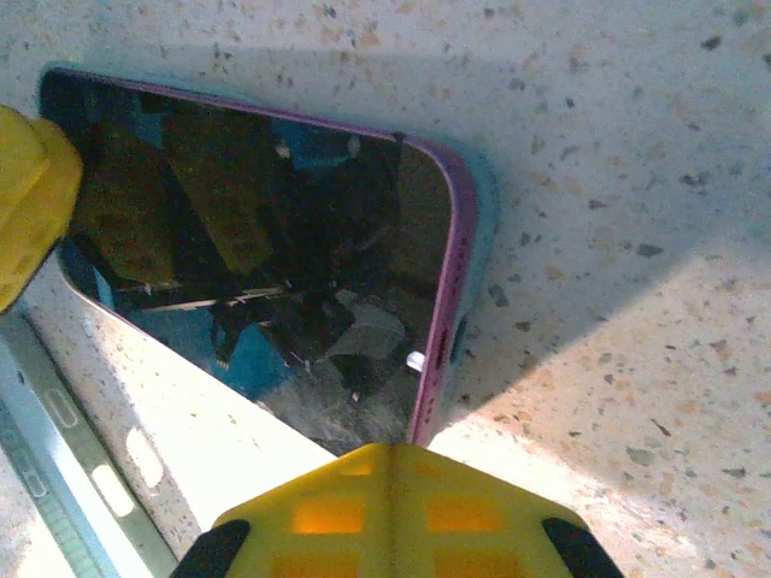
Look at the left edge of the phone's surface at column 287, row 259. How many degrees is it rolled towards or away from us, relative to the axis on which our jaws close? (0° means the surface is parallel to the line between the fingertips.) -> 31° away
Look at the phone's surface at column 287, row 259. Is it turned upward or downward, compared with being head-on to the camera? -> down
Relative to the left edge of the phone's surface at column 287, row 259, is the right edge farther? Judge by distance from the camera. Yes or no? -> no
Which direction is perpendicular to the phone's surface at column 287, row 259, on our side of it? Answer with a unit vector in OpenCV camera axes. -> (-0.53, 0.24, -0.81)
